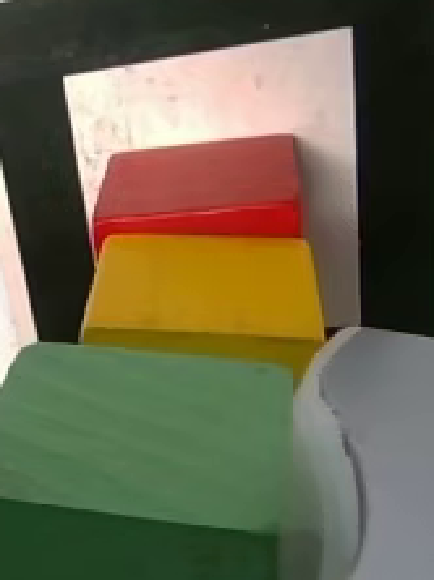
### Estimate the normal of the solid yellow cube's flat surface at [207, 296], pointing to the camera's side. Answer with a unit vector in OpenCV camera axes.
[0.03, -0.89, -0.46]

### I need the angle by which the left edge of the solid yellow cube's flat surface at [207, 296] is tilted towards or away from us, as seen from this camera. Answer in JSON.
{"direction": "towards", "degrees": 3}

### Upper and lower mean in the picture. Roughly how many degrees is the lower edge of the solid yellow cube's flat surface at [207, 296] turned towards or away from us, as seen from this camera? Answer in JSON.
{"direction": "towards", "degrees": 62}

